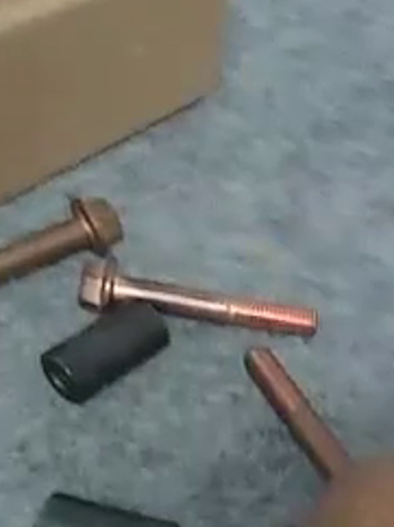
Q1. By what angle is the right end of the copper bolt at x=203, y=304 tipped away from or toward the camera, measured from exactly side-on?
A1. away by 4°

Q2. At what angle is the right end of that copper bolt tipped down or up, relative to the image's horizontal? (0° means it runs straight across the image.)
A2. down by 11°

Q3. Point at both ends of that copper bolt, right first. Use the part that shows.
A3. x=317, y=326 and x=81, y=280

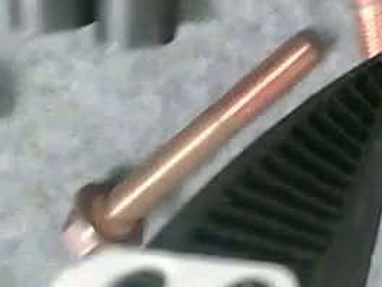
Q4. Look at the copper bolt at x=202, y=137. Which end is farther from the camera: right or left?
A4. left

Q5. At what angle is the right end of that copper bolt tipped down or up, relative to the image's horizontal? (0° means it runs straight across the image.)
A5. up by 40°

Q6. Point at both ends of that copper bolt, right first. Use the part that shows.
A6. x=315, y=43 and x=68, y=249

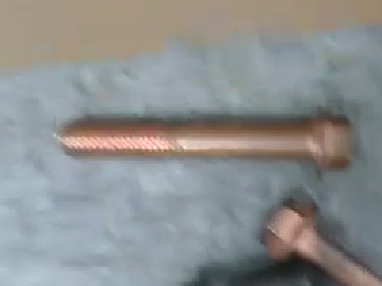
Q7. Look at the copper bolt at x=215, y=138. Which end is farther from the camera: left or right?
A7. left

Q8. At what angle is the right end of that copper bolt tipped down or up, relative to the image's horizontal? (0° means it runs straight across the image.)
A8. up by 1°

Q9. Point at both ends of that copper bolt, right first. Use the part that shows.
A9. x=351, y=137 and x=58, y=140

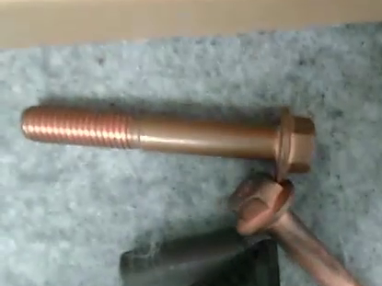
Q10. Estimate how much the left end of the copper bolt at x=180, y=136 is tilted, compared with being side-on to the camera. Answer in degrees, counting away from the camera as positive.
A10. 12

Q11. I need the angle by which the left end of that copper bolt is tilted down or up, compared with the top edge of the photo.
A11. up by 5°

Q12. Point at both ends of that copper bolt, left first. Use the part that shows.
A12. x=21, y=121 and x=313, y=148

